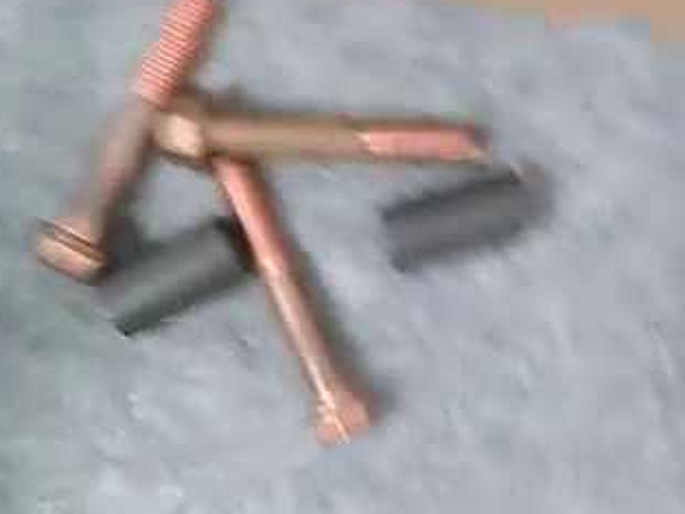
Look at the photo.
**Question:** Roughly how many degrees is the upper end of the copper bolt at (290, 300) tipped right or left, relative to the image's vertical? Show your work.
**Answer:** Ends: upper (228, 152); lower (347, 437)
Result: Left by 23 degrees.

